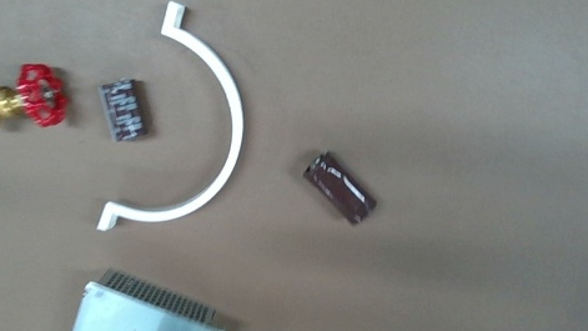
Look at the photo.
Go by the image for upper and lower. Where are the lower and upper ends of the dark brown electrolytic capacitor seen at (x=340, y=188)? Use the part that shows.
(x=366, y=215) and (x=314, y=160)
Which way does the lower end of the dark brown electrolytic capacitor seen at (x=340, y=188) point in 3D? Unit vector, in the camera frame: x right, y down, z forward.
[0.69, 0.72, 0.11]
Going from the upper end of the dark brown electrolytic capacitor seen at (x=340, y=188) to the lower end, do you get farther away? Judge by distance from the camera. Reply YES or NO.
YES
